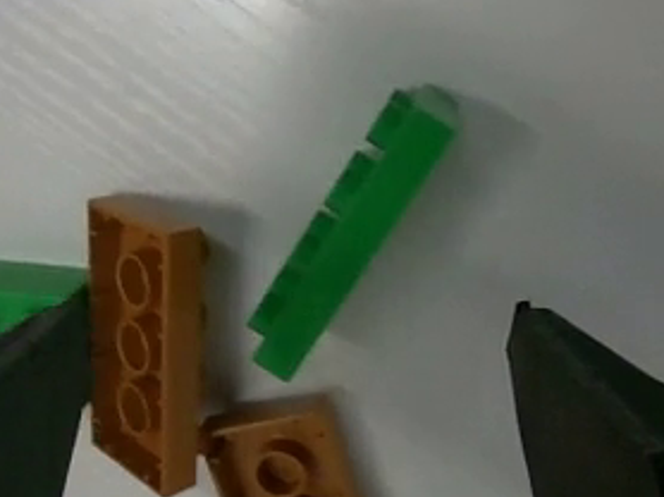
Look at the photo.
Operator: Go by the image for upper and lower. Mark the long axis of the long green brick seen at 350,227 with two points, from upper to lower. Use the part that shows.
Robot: 440,87 and 260,367
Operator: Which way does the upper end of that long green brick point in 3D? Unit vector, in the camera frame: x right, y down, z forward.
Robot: (0.51, -0.80, -0.32)
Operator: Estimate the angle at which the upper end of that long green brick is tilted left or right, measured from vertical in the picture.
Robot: 33° right
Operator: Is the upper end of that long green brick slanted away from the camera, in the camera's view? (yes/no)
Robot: no
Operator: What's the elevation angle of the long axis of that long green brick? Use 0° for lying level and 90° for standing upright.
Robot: 1°
